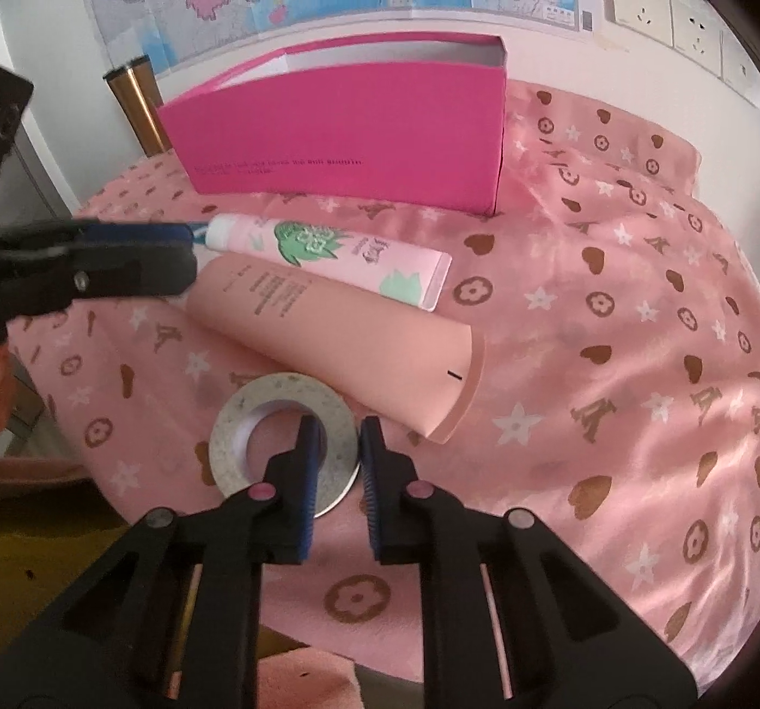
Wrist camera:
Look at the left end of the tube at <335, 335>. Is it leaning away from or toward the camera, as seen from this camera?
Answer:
Away
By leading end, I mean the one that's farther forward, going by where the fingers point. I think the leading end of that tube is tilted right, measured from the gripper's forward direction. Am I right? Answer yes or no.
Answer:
No
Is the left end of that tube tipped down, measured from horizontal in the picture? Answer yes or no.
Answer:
No
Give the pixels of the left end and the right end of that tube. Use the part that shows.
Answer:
<195, 276> and <474, 394>
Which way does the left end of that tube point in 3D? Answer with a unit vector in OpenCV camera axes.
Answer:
[-0.91, -0.39, 0.13]
